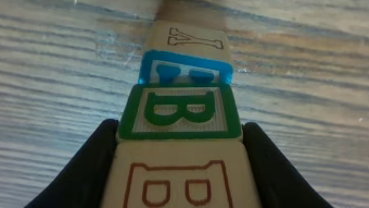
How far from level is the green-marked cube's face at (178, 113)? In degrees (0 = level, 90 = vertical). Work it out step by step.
Normal (right, down, forward): x=0.02, y=-0.80, z=-0.61
Up: x=-0.01, y=0.52, z=-0.85
Result: 84°

